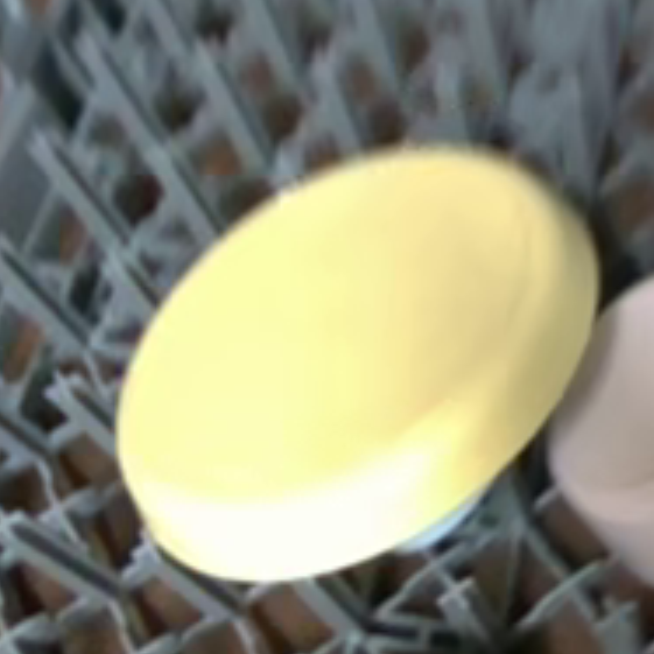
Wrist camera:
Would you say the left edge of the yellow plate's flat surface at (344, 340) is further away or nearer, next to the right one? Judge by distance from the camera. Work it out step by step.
Normal (right, down, forward): (-0.50, -0.63, -0.60)
Result: Further away.
